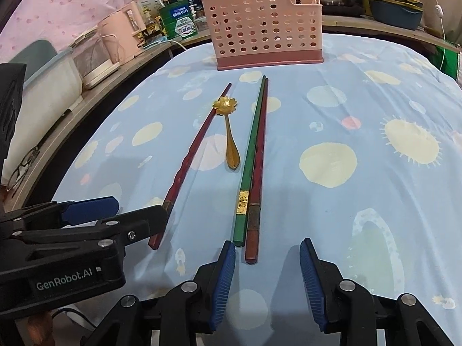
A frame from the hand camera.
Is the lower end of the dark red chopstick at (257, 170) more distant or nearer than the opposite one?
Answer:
Nearer.
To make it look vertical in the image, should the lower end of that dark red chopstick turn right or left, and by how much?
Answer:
Turn it right by 5 degrees.
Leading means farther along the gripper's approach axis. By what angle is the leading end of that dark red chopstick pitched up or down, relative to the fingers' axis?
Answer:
Up by 40 degrees.
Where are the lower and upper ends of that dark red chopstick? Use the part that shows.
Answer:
(250, 264) and (266, 78)
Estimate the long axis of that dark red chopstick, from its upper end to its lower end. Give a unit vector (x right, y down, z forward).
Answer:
[-0.14, 0.76, -0.64]
